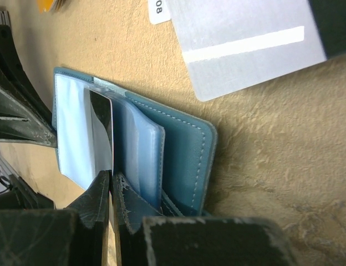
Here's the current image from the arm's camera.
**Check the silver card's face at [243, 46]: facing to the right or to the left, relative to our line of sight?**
To the left.

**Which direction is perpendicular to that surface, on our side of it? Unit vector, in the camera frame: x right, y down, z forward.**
x=-0.67, y=0.22, z=-0.70

